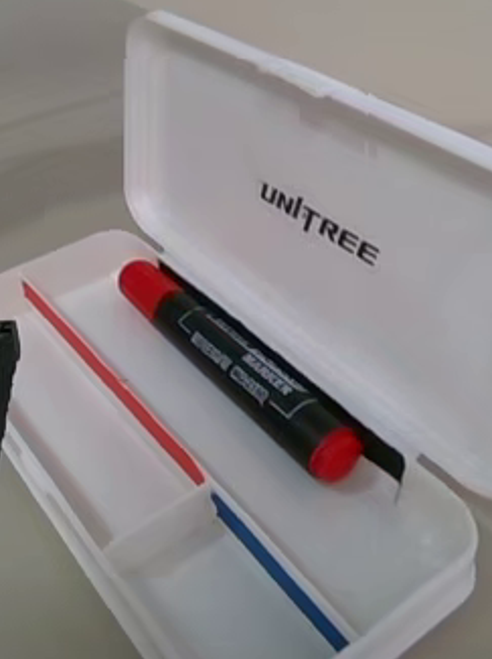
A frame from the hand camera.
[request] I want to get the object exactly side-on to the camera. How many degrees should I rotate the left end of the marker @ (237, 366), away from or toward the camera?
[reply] turn it 40° toward the camera
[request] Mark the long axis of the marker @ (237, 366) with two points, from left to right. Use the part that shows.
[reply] (124, 268) and (352, 467)
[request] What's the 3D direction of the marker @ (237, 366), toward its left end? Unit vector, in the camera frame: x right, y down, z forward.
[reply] [-0.59, -0.48, 0.64]
